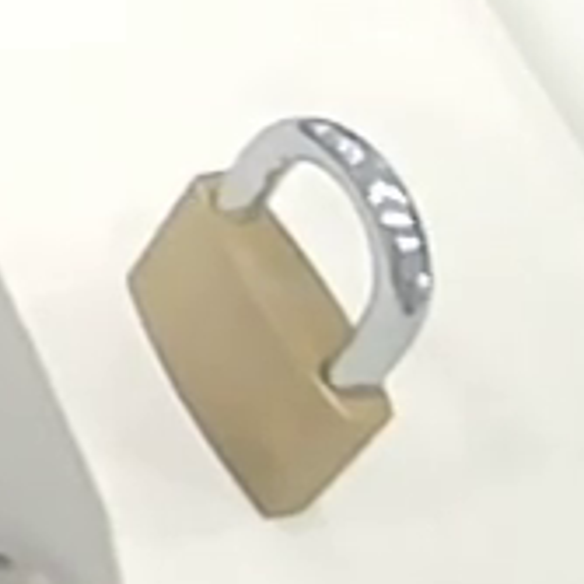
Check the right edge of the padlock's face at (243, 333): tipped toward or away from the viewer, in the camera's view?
Toward.
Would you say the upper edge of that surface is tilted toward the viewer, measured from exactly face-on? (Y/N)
Y
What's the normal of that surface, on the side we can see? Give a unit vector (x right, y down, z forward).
[-0.79, 0.18, -0.59]
